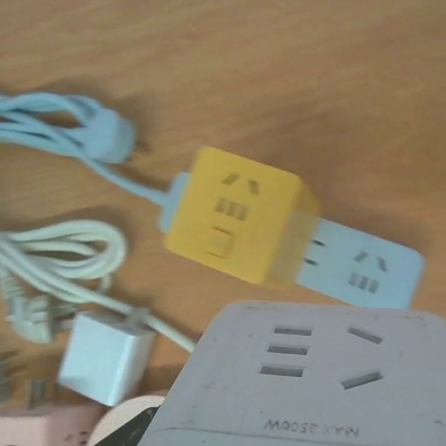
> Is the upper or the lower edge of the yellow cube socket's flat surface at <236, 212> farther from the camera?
Upper.
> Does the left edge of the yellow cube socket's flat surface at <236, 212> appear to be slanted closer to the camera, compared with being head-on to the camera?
No.
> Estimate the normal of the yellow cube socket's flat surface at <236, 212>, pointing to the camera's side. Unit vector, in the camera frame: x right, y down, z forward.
[-0.37, -0.22, -0.90]
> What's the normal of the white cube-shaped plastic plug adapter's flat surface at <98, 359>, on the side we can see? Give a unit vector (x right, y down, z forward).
[-0.38, -0.17, -0.91]
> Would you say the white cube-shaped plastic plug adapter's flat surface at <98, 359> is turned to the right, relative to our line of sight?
No.
